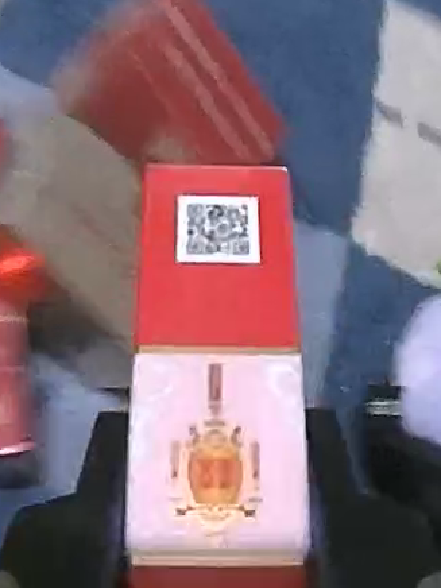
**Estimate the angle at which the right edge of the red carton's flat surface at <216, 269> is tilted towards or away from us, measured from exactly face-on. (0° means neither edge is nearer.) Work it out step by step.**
Normal (right, down, forward): [0.04, -0.47, -0.88]
Result: Away by 2°.

